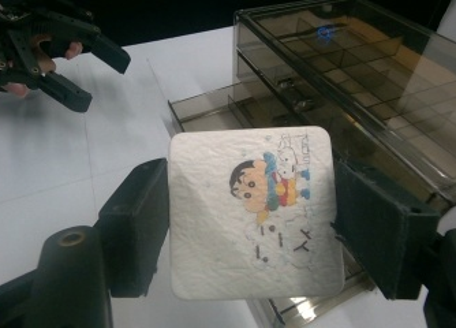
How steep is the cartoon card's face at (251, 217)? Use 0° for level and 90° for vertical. 32°.
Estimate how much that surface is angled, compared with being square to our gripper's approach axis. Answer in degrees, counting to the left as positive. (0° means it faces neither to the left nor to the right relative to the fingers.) 2
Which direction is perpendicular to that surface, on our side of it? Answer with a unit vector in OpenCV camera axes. [-0.01, -0.18, -0.98]
